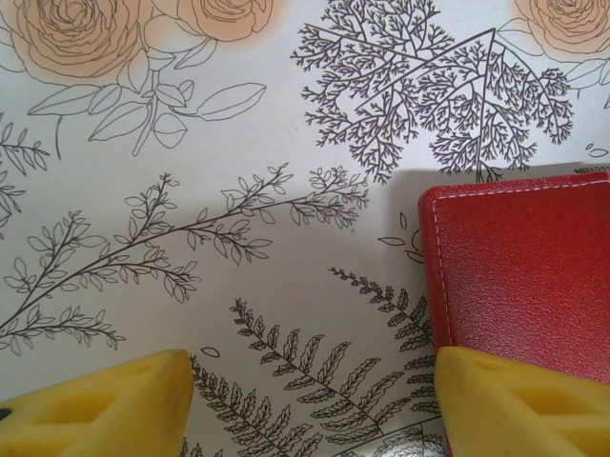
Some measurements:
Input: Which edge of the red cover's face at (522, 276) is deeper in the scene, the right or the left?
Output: The right edge.
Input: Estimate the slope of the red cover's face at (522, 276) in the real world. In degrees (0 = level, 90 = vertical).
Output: 2°.
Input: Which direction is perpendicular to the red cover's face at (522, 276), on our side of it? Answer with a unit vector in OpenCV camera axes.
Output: (0.10, -0.01, -1.00)
